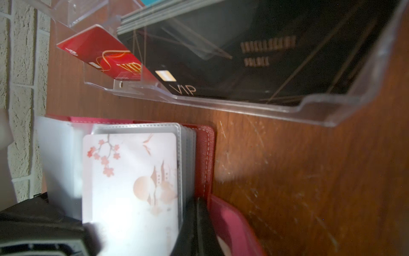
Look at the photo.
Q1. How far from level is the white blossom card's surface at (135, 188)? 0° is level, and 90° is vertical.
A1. 29°

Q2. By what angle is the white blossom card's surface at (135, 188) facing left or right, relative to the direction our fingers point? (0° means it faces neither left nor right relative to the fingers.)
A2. Left by 8°

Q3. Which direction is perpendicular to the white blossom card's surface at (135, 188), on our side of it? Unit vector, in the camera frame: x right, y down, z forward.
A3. (-0.05, 0.04, -1.00)

